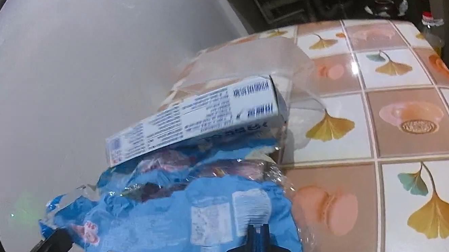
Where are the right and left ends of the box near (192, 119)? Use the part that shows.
(283, 94) and (105, 154)
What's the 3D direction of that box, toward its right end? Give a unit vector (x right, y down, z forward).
(0.91, -0.24, -0.34)
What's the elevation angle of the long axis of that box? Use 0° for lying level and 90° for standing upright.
9°
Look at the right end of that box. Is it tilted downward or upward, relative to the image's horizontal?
up
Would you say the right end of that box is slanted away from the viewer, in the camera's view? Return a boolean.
false
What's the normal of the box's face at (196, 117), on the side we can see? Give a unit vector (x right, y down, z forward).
(-0.40, -0.26, -0.88)
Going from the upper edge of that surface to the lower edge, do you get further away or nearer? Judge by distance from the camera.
nearer
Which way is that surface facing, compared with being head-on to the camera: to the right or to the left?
left
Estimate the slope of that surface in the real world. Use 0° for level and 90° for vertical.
30°
